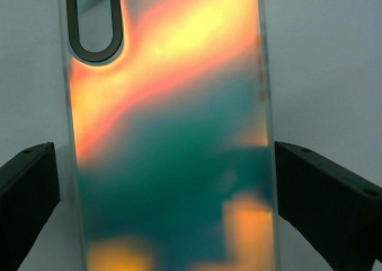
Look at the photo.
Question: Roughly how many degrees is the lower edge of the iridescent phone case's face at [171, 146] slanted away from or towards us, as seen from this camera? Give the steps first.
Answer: Normal (right, down, forward): (0.18, 0.04, -0.98)
Result: away by 5°

